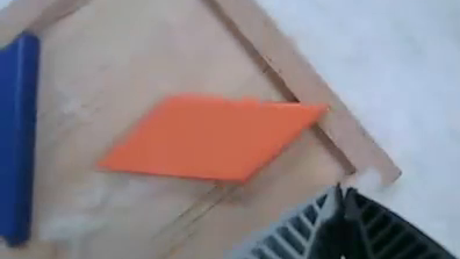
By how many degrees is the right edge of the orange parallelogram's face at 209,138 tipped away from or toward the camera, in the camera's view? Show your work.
Normal (right, down, forward): x=-0.24, y=0.11, z=-0.97
Result: toward by 16 degrees
